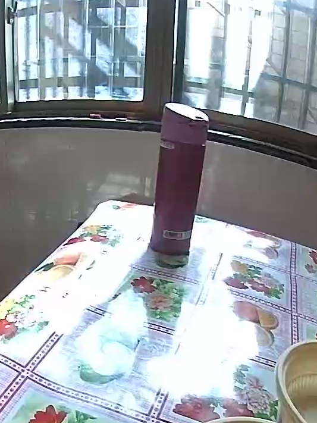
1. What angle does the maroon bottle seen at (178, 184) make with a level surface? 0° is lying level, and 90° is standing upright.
89 degrees.
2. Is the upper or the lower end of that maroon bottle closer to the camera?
Upper.
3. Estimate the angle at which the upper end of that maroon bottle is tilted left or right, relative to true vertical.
0 degrees.
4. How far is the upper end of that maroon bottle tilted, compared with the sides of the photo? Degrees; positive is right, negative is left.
7
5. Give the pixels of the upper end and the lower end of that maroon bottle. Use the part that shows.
(187, 104) and (168, 266)
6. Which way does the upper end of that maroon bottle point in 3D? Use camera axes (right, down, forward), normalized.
(0.11, -0.94, -0.32)
